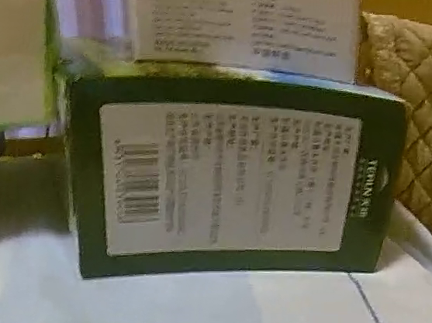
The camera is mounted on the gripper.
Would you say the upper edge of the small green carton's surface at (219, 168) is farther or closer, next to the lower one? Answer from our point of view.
Closer.

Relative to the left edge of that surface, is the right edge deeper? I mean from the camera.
Yes.

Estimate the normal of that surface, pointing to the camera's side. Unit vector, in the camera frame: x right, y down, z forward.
[0.26, 0.27, -0.93]

